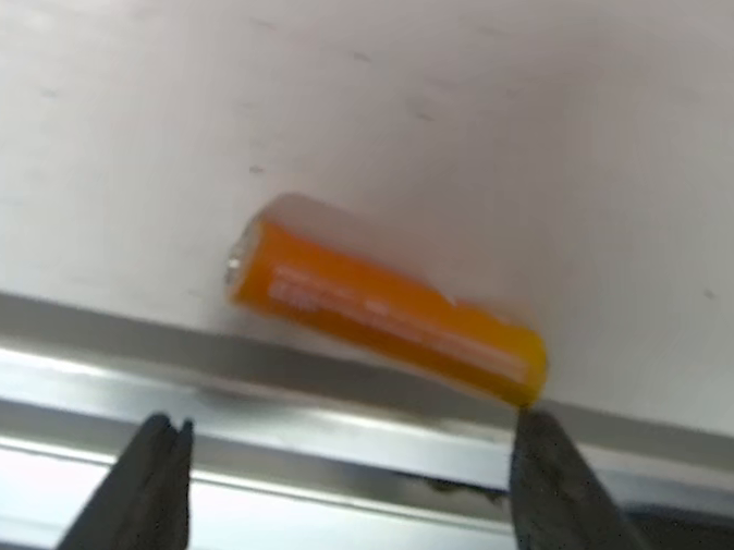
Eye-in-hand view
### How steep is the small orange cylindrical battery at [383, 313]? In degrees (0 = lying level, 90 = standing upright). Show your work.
Ends: right [544, 379]; left [232, 252]
Axis, left to right (right, down, forward): x=0.87, y=0.33, z=0.36
Up: x=0.04, y=0.66, z=-0.75
Result: 1°

